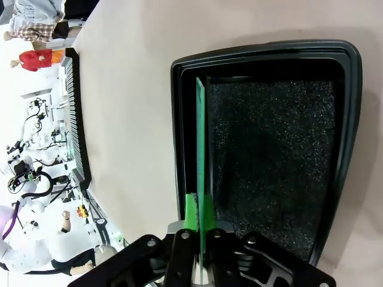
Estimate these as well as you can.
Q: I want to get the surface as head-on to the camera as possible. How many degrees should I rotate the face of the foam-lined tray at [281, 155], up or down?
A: Turn it up by 14 degrees
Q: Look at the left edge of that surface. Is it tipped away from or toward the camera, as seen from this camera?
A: Away
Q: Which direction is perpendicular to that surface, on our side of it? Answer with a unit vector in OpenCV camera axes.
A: x=-0.77, y=0.18, z=-0.62
